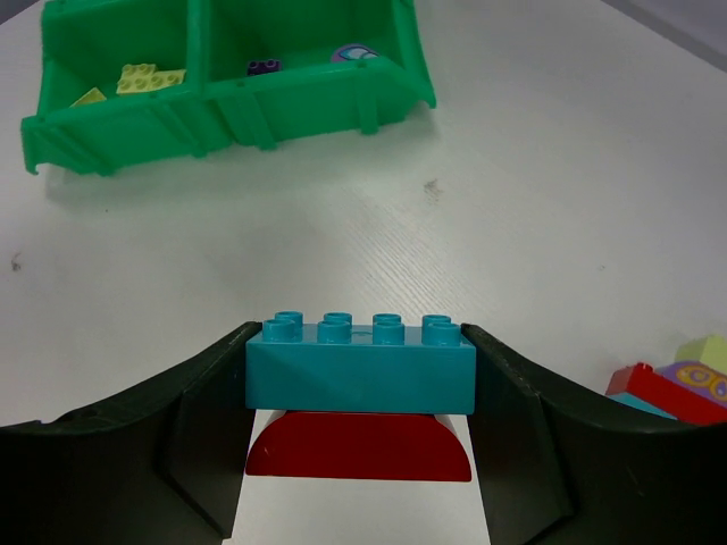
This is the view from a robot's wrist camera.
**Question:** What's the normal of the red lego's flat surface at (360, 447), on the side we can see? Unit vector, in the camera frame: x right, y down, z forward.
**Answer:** [-0.02, 0.07, -1.00]

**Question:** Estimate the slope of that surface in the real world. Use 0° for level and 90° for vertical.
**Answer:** 25 degrees

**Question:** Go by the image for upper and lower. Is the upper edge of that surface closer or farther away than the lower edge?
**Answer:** closer

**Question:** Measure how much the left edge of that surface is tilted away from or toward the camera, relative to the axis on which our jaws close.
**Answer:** 0 degrees

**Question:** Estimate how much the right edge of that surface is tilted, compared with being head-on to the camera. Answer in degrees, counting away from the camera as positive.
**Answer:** -1

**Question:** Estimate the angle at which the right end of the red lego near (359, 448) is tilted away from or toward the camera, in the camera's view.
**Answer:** toward by 1 degree

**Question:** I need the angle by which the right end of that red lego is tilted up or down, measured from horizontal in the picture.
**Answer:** down by 2 degrees

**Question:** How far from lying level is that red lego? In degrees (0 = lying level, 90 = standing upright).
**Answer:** 5 degrees

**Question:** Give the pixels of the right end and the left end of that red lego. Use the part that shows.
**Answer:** (469, 451) and (249, 443)

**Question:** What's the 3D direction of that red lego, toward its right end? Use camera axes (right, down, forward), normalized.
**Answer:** [1.00, 0.03, -0.01]

